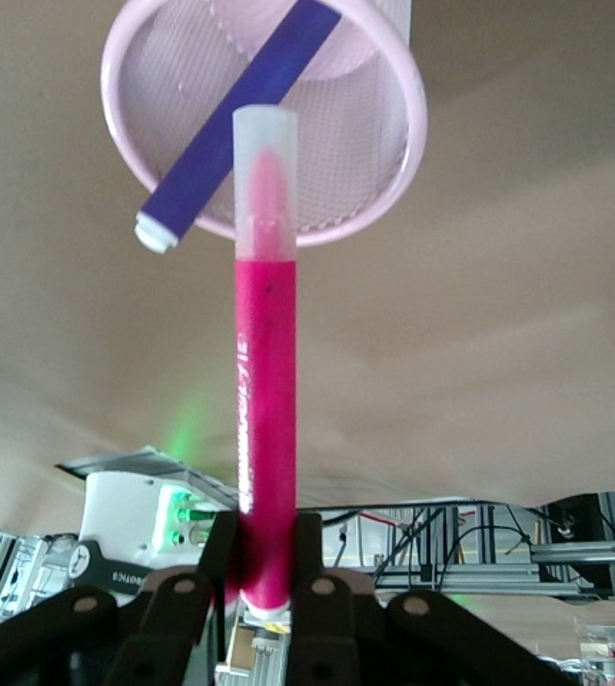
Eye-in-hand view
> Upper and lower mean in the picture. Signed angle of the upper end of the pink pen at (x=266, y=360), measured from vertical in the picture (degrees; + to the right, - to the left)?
-1
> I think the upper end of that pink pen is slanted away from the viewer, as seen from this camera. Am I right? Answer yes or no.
no
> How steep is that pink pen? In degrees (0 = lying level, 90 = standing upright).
48°
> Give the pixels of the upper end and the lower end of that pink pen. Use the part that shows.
(x=264, y=106) and (x=269, y=619)
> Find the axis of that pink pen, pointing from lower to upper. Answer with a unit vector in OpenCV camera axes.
x=0.00, y=-0.99, z=-0.14
